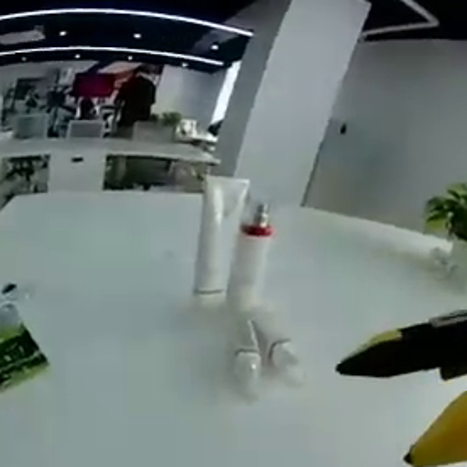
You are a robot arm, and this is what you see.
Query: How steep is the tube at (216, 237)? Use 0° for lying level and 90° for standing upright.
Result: 87°
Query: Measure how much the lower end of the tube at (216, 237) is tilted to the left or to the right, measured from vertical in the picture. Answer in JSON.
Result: {"direction": "left", "degrees": 9}
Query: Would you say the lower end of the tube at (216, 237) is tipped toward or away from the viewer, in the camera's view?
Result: Away
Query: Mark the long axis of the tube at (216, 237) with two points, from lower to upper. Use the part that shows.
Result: (208, 297) and (226, 177)
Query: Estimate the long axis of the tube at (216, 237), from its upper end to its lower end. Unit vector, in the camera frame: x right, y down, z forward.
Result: (-0.15, 0.96, 0.25)
